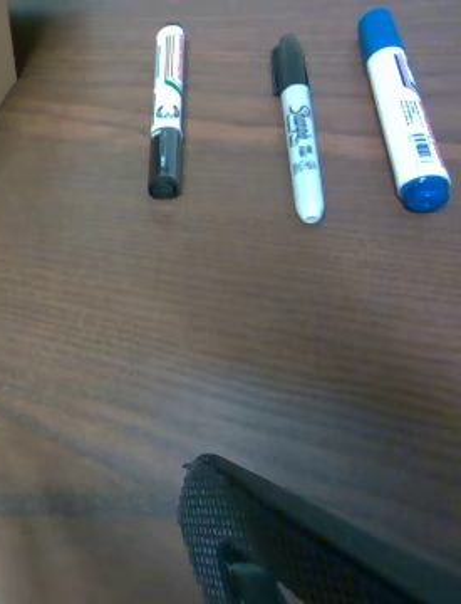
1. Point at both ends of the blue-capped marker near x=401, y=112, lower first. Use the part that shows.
x=432, y=211 and x=371, y=10
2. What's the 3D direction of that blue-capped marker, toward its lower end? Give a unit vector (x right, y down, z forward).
(0.02, 0.81, -0.59)
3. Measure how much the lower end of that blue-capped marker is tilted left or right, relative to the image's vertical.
Right by 17 degrees.
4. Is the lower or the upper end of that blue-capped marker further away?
Upper.
